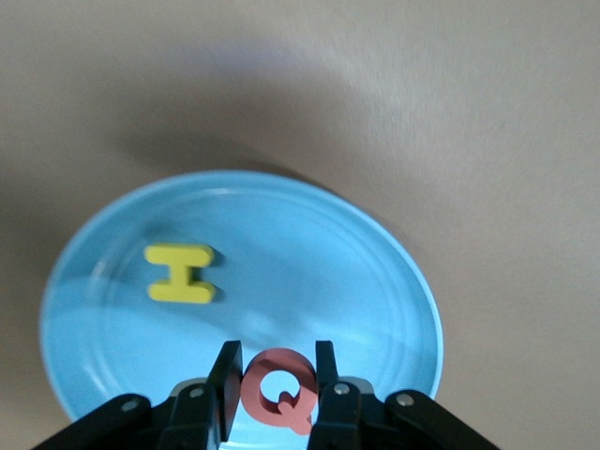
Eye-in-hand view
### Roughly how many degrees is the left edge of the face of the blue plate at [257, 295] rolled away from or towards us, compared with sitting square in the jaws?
away from us by 1°

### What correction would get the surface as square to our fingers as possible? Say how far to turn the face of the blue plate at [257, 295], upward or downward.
turn it upward by 12°

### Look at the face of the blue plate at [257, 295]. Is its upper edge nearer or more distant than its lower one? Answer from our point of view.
nearer

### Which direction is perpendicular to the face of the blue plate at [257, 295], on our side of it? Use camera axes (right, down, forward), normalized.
[-0.01, 0.32, -0.95]

